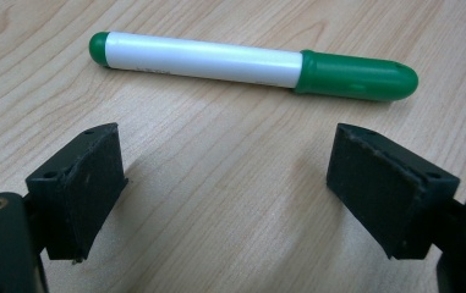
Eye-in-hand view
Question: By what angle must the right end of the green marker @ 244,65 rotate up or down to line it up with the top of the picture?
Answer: turn it up by 7 deg

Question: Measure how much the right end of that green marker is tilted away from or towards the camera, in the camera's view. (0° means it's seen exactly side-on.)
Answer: away by 1 deg

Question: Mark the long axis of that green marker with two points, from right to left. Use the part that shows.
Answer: 416,85 and 89,47

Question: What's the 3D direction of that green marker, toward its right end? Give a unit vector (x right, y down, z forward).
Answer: x=0.99, y=0.14, z=0.02

